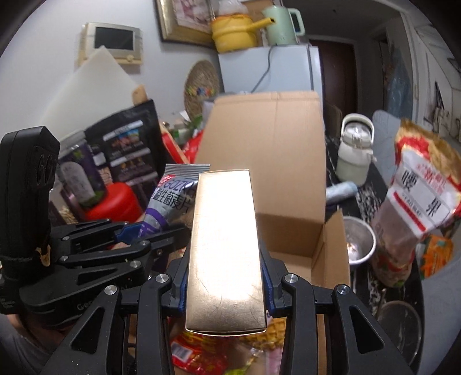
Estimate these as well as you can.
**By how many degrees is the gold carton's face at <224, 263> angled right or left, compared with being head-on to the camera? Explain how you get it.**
Normal (right, down, forward): (-0.07, -0.65, -0.76)
Result: Left by 6°.

